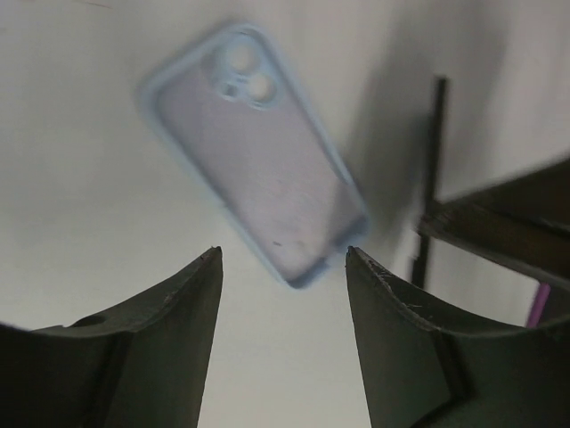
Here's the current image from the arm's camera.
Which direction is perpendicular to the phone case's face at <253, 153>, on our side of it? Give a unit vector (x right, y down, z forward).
x=0.40, y=0.22, z=-0.89
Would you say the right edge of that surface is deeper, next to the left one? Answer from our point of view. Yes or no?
yes
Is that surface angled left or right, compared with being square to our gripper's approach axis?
right
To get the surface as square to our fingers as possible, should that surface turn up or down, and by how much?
turn it down by 36 deg
